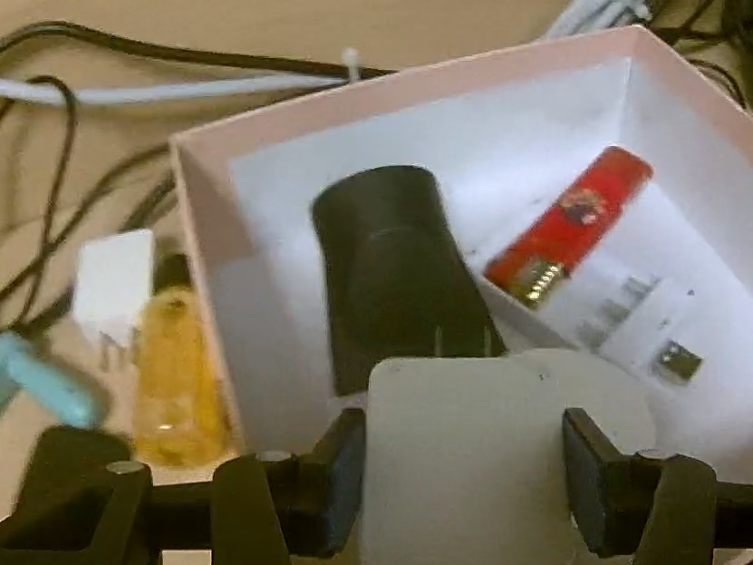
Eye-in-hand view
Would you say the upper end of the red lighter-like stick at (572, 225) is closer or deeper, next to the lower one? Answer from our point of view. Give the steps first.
Ends: upper (635, 151); lower (507, 298)
Axis, lower to upper (right, down, forward): x=0.68, y=-0.68, z=0.27
Result: Deeper
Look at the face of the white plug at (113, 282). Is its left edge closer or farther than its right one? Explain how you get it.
Normal (right, down, forward): x=-0.09, y=-0.58, z=-0.81
Result: Farther
